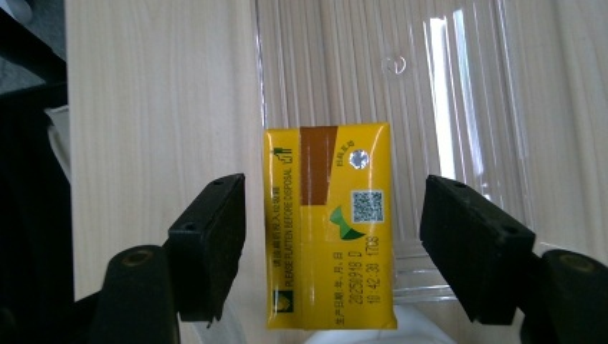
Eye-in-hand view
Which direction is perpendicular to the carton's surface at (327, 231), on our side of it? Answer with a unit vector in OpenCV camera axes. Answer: (-0.09, -0.07, -0.99)
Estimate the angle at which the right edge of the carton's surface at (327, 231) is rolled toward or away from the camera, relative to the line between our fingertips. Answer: toward by 6°
